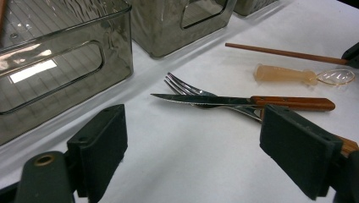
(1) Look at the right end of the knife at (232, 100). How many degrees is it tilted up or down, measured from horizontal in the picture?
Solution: 2 deg down
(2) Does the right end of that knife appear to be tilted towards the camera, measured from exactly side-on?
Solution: no
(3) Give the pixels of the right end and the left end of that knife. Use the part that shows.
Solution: (335, 104) and (151, 98)
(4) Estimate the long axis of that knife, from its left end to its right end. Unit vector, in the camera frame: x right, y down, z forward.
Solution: x=0.99, y=0.03, z=0.13
